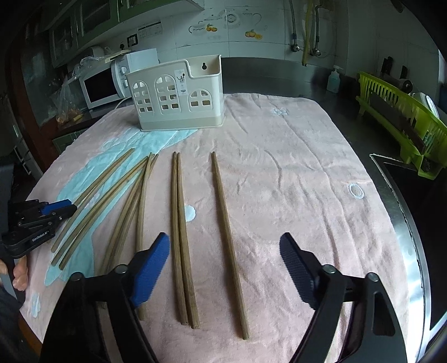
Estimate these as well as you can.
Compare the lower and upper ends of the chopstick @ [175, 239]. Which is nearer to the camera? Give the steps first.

Ends: upper [174, 152]; lower [185, 324]
Axis, lower to upper (right, down, forward): [-0.20, -0.69, 0.70]
Result: Lower.

